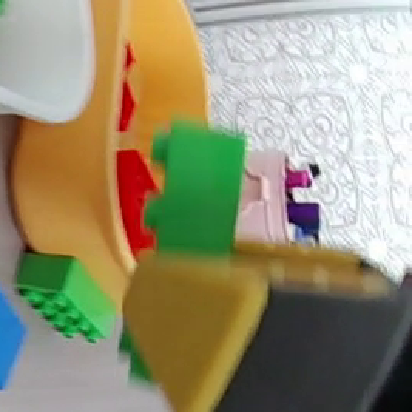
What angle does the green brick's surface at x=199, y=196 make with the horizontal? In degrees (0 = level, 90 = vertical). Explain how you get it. Normal (right, down, forward): [0.17, -0.03, -0.99]
Up: [0.97, -0.05, -0.22]
Result: 67°
